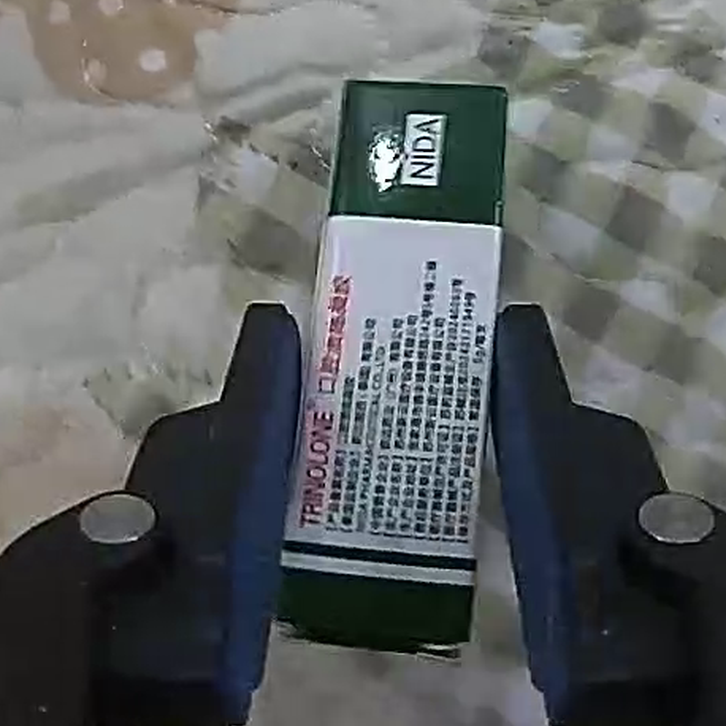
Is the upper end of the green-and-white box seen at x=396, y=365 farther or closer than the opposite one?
farther
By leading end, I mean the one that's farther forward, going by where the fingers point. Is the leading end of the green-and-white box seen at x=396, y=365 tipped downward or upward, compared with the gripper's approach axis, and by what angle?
48 degrees upward
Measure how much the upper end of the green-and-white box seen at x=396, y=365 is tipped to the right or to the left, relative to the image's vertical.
6 degrees to the right
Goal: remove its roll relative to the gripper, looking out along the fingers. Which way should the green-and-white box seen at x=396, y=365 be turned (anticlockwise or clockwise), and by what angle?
turn it 8 degrees anticlockwise
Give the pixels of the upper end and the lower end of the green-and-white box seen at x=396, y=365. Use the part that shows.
x=426, y=78 and x=364, y=650
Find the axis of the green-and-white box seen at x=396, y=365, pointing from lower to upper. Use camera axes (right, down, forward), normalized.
x=0.12, y=-0.97, z=0.20
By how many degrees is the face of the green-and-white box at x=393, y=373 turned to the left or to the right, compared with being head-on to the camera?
1 degree to the left
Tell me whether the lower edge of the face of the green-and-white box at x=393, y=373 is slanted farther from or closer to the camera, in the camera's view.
closer to the camera
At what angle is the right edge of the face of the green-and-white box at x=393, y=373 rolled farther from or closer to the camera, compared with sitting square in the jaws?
2 degrees closer to the camera
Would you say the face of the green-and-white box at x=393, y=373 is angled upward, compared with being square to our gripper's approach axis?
yes
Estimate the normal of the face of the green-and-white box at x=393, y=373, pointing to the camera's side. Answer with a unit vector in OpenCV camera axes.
x=-0.05, y=-0.21, z=-0.98
